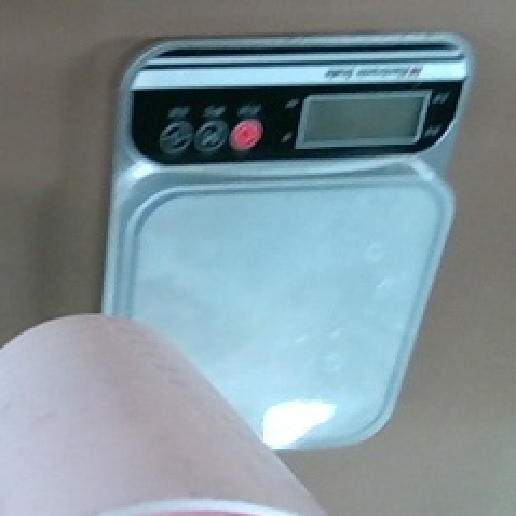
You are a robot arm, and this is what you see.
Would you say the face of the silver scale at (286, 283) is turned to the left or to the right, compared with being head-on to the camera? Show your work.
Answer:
Normal (right, down, forward): (0.39, 0.47, -0.79)
Result: to the right
